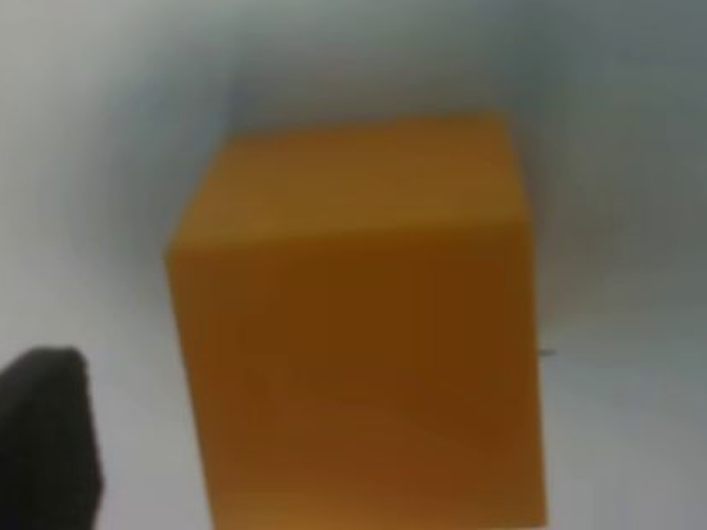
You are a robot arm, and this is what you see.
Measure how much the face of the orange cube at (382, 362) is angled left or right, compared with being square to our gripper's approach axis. 3 degrees right.
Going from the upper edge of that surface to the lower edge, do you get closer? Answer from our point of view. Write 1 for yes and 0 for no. 0
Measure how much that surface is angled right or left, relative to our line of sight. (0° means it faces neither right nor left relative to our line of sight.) 4 degrees right.
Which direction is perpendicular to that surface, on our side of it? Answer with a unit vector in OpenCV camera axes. x=0.04, y=0.34, z=-0.94
